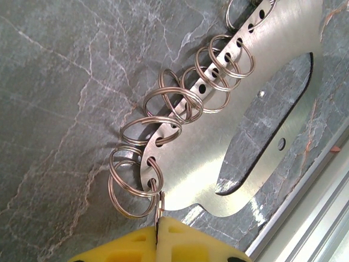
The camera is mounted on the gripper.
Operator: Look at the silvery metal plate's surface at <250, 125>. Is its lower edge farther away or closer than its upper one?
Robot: farther away
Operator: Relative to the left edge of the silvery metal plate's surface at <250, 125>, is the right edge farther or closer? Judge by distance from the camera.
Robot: farther
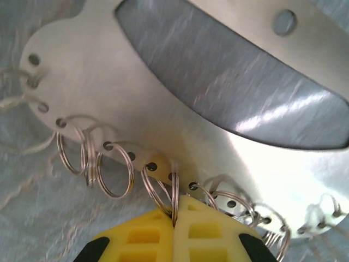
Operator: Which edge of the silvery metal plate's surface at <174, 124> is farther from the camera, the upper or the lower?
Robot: the lower edge
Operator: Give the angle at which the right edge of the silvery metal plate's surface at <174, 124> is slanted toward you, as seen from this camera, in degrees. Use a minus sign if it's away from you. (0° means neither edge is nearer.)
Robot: 1
